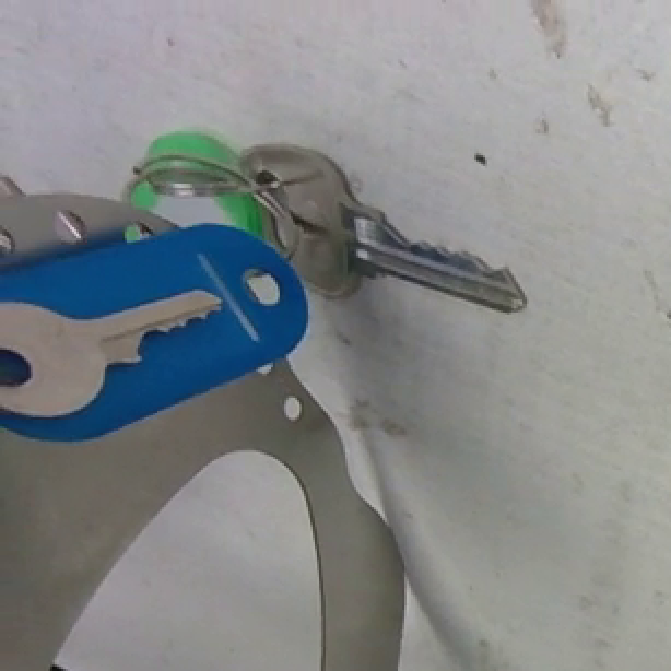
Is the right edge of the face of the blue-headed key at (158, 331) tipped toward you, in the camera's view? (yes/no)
no

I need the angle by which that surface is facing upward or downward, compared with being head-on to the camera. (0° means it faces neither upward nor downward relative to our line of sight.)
3 degrees upward

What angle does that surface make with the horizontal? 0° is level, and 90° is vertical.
75 degrees

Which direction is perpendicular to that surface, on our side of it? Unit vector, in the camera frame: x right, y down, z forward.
[0.43, -0.05, -0.90]

